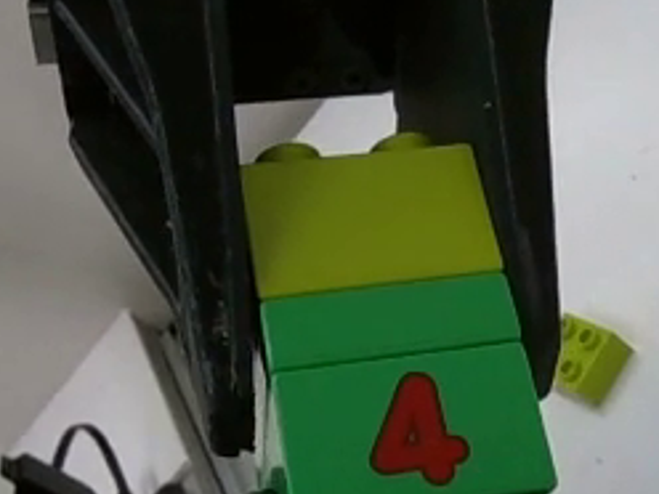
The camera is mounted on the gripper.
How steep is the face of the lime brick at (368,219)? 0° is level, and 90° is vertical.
49 deg
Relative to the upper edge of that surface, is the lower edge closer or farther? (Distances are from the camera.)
Closer
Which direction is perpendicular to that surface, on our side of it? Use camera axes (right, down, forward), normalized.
(0.07, -0.50, -0.86)
